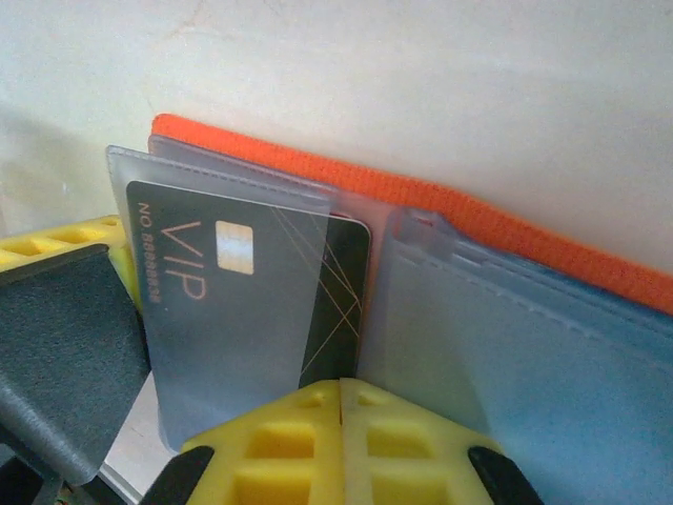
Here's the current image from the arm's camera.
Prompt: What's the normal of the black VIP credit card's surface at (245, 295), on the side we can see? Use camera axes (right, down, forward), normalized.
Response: (-0.32, 0.40, -0.86)

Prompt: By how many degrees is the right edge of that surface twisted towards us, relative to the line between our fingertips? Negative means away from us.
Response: 18

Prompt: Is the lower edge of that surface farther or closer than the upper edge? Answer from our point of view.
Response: farther

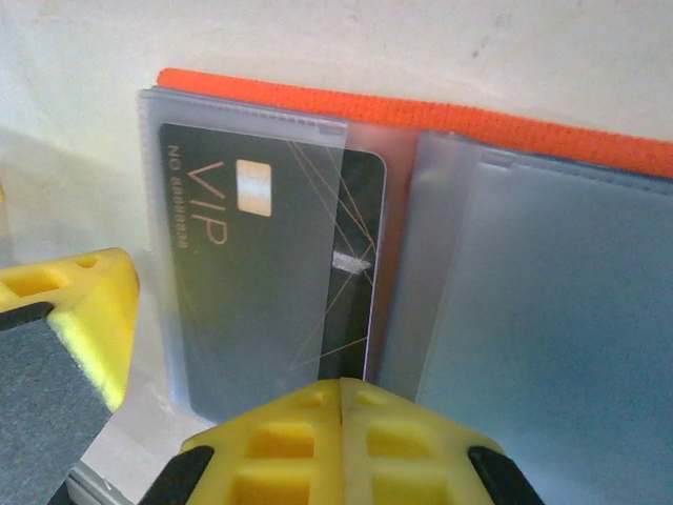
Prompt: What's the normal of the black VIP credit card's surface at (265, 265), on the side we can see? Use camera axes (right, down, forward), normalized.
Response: (-0.46, 0.34, -0.82)

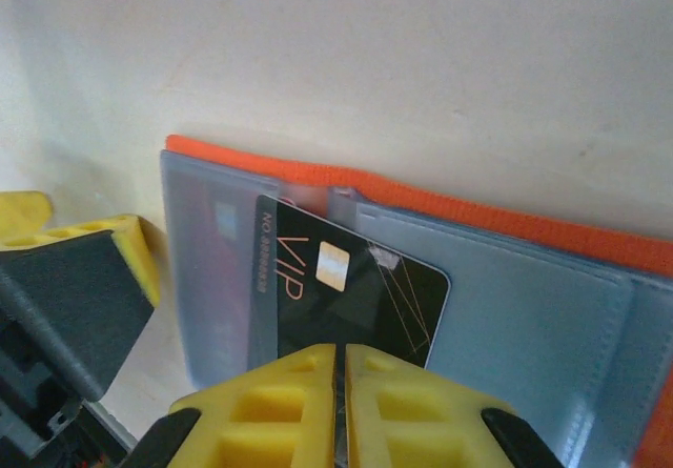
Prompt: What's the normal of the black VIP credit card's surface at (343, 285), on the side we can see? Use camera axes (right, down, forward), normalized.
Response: (-0.60, 0.29, -0.74)

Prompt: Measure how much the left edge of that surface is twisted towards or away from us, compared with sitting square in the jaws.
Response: 37 degrees away from us

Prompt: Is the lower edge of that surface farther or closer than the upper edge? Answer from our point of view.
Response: farther

